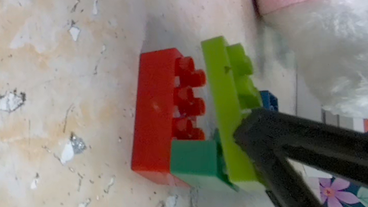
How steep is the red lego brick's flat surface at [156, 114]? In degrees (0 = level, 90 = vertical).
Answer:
89 degrees
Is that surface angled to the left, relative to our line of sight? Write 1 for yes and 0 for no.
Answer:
1
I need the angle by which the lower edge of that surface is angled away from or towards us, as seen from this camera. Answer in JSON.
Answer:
{"direction": "towards", "degrees": 18}
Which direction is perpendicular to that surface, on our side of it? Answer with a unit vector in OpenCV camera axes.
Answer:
[-0.38, -0.29, -0.88]
